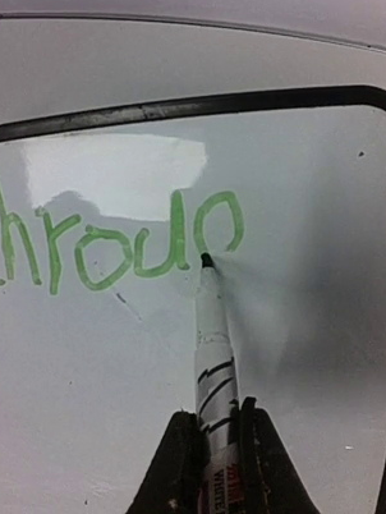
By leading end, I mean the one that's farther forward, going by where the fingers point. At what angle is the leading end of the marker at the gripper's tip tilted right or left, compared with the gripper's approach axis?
left by 3 degrees
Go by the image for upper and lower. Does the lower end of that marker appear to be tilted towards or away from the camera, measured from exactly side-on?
towards
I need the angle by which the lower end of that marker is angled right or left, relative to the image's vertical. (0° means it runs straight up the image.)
right by 4 degrees
